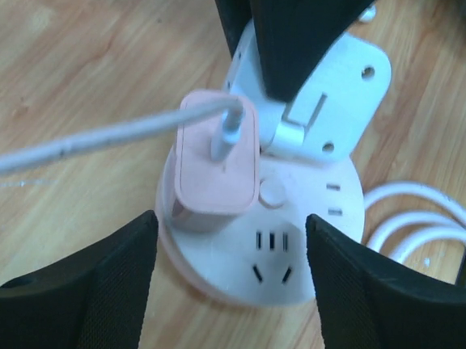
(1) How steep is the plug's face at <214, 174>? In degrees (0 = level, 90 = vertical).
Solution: 4°
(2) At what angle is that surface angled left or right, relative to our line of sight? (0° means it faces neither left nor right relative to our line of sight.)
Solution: 5° right
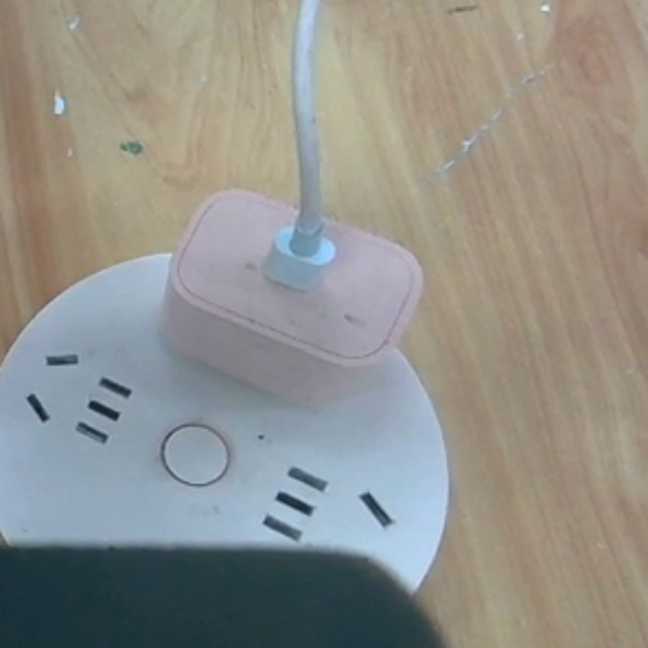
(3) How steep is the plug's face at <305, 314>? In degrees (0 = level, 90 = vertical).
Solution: 2°
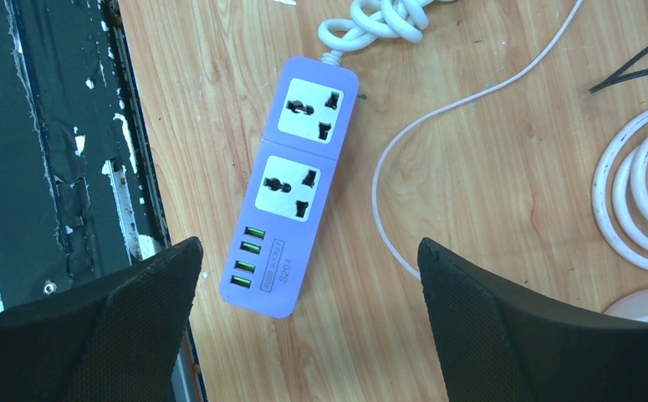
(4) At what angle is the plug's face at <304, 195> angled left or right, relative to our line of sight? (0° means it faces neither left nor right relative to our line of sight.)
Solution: 4° left
